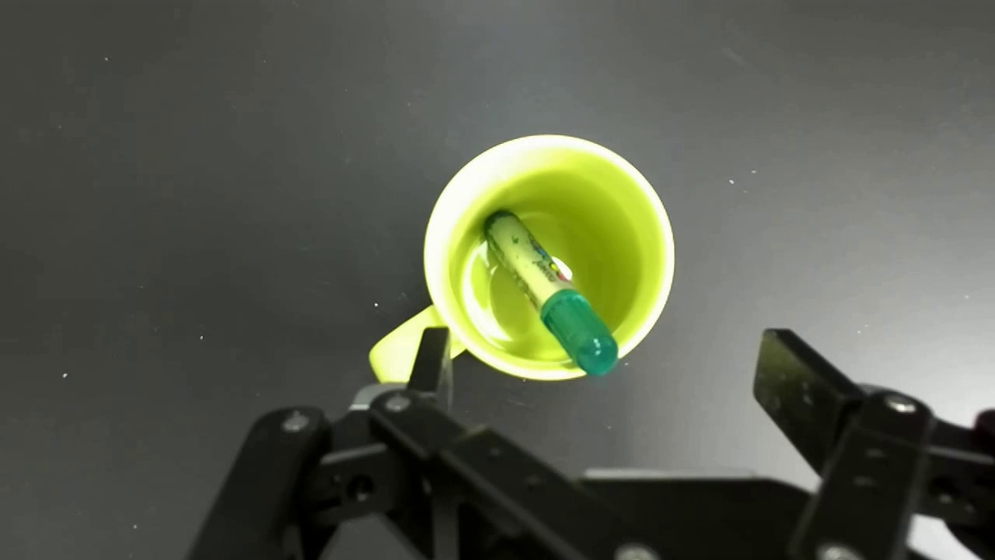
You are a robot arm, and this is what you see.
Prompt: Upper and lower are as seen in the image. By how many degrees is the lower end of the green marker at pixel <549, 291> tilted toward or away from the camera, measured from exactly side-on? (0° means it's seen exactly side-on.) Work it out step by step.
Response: Ends: lower <607, 372>; upper <493, 213>
Axis, upper to lower (right, down, forward): (0.27, 0.47, -0.84)
Result: Toward by 56°

